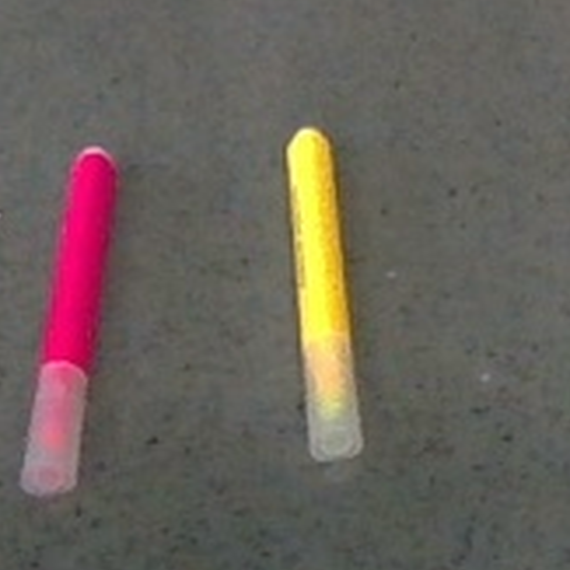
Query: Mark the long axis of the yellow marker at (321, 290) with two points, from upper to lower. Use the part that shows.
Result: (306, 130) and (337, 459)
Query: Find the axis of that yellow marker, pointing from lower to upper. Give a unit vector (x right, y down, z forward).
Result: x=-0.06, y=-0.76, z=0.64
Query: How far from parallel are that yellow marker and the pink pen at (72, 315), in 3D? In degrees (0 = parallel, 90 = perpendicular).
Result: 4 degrees.
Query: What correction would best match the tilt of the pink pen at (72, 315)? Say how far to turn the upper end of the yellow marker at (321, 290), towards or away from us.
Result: Turn it towards us by 1 degree.
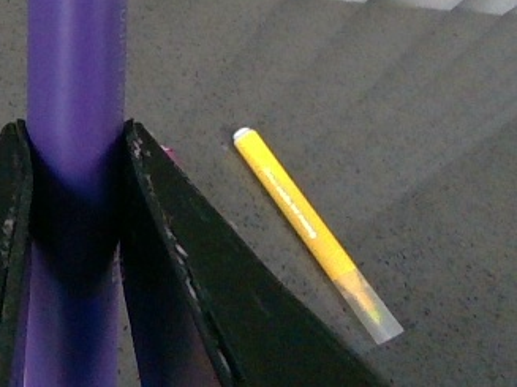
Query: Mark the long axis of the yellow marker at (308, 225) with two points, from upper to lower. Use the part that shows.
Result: (239, 130) and (390, 338)
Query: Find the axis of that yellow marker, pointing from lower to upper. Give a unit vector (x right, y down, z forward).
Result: x=-0.53, y=-0.81, z=0.24
